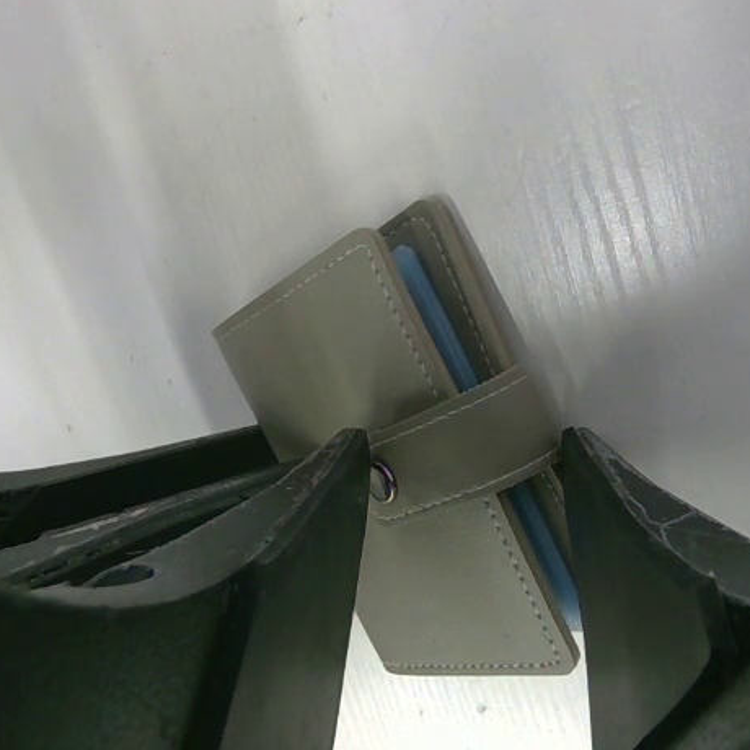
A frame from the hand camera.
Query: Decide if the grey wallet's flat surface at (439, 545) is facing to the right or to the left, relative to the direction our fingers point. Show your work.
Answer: Normal (right, down, forward): [-0.65, 0.29, -0.70]
Fingers: [0.08, -0.79, 0.61]
Result: Left.
